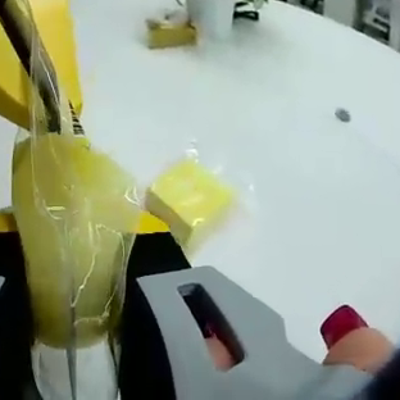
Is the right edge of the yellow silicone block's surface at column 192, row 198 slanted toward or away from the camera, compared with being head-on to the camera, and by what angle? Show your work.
Normal (right, down, forward): (0.13, -0.56, -0.82)
Result: away from the camera by 8°

